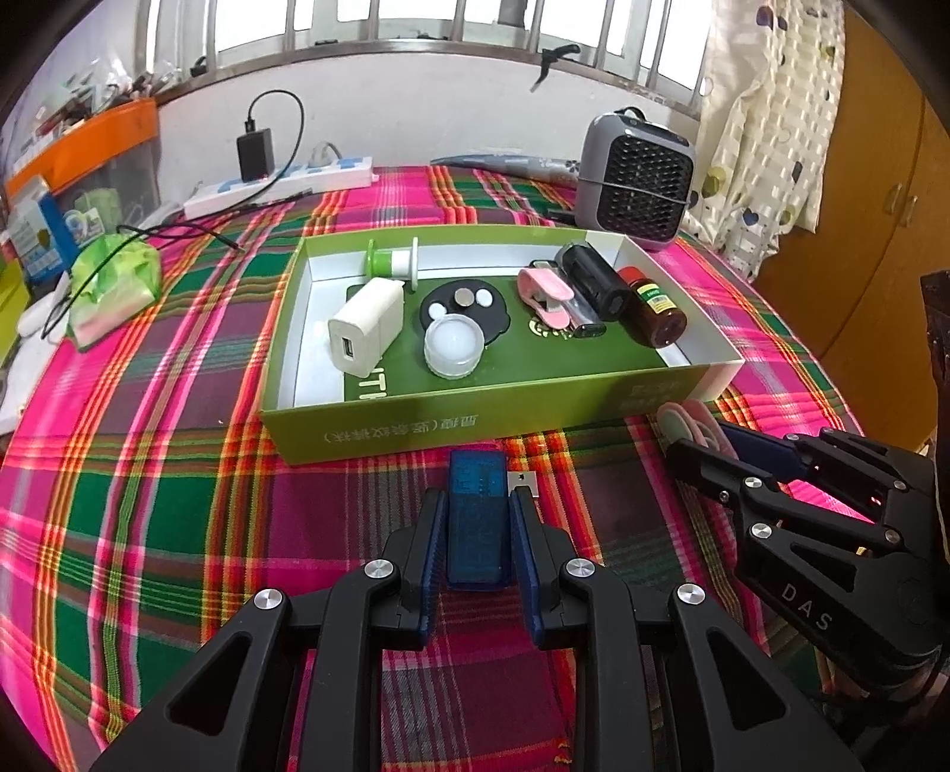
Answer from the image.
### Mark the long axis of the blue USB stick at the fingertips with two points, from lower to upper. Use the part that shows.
(x=481, y=591) and (x=475, y=450)

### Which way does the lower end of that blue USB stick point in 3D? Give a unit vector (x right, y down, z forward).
x=0.04, y=0.80, z=-0.60

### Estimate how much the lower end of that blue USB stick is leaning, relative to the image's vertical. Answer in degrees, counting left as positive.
-2

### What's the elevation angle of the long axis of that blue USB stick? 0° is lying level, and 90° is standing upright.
5°

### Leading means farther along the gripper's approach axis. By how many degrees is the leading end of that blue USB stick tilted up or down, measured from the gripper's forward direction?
40° up

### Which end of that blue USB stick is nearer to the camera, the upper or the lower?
lower

